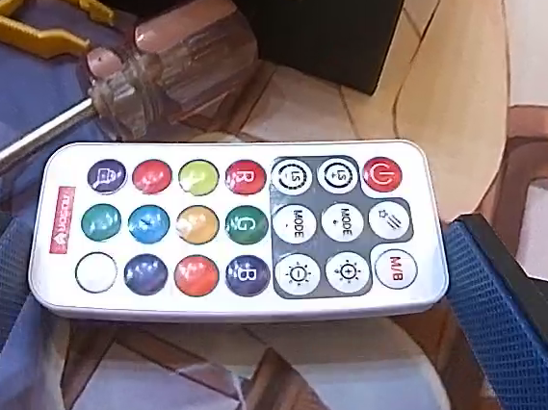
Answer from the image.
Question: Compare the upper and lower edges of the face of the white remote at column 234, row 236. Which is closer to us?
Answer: Lower

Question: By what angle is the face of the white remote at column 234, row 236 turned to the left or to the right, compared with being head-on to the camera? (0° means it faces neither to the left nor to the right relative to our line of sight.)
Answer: 0°

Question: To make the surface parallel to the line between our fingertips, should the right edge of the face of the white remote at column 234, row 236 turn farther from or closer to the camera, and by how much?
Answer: 0°

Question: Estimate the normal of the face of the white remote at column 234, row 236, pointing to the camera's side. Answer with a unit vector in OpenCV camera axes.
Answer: [0.05, -0.45, -0.89]

